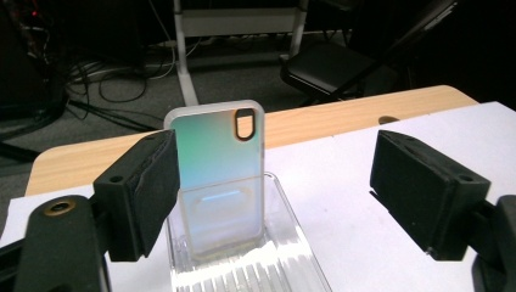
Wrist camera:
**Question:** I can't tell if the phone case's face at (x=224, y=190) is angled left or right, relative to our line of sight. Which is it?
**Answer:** Right.

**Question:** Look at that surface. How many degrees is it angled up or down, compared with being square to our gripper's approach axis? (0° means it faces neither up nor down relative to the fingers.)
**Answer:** 12 degrees down.

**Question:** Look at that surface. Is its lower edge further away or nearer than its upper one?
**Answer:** Further away.

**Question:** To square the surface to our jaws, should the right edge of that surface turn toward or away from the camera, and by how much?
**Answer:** Turn it 17 degrees toward the camera.

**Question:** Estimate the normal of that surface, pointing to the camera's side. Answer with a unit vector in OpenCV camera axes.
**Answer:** x=0.30, y=0.49, z=-0.82

